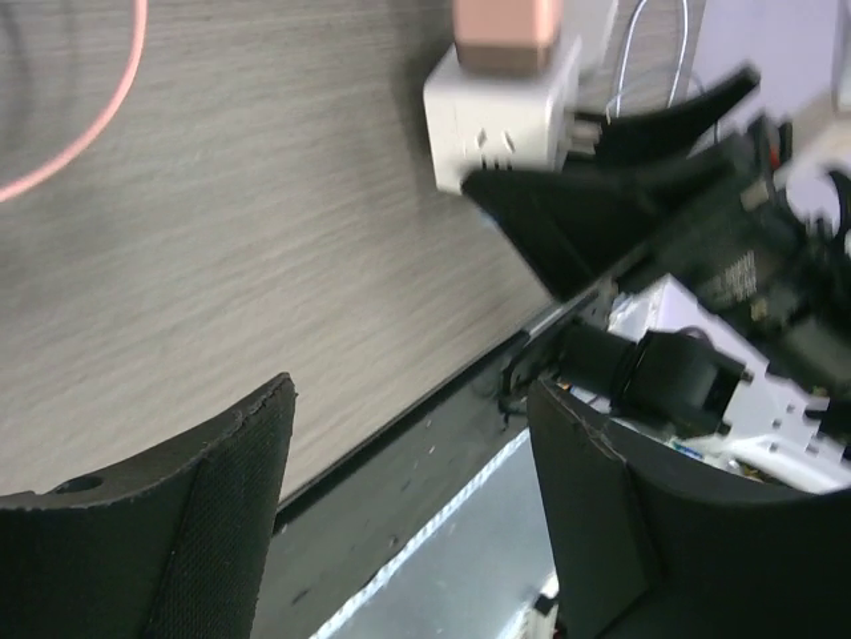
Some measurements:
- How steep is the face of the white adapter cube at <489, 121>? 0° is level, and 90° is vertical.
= 76°
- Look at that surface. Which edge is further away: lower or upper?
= Lower
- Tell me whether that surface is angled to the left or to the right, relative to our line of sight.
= Left
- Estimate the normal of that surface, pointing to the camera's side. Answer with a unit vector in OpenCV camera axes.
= (-0.40, 0.76, -0.52)
